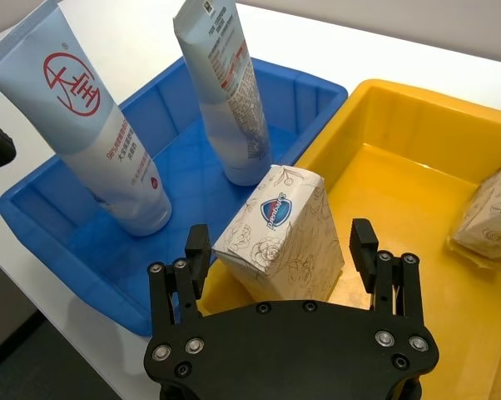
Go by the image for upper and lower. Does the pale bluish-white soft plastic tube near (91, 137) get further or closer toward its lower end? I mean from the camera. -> further
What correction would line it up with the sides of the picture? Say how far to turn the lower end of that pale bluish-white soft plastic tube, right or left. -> turn it left by 35 degrees
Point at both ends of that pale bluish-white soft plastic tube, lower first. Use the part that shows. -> (157, 231) and (3, 12)
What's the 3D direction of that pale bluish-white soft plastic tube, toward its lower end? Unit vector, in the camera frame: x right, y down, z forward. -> (0.16, 0.61, 0.77)
